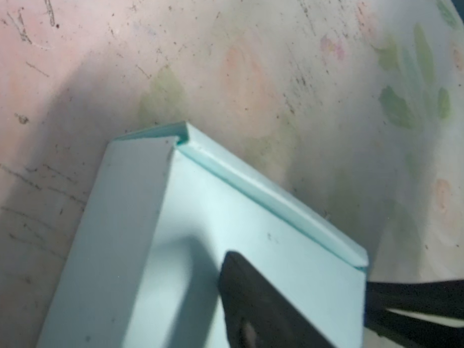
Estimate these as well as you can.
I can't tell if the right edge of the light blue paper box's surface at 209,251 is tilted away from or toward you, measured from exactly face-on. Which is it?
Away from me.
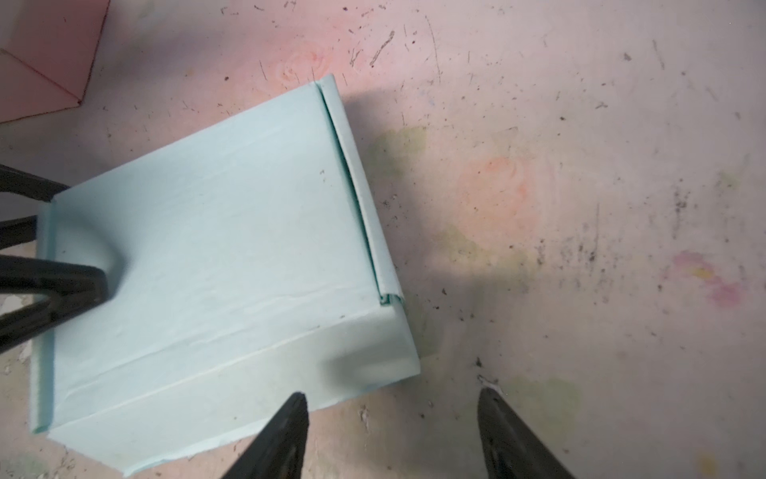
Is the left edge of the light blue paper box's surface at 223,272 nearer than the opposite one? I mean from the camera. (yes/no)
No.
